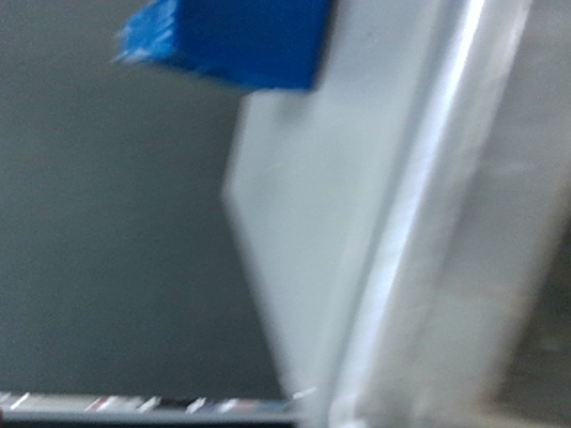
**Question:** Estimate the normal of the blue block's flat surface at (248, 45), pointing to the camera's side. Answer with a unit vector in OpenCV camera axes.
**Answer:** x=0.45, y=0.39, z=-0.80

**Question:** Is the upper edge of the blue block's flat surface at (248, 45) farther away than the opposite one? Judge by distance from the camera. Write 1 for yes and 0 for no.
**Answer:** 0

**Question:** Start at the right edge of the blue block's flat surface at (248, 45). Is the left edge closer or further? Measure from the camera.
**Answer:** Closer

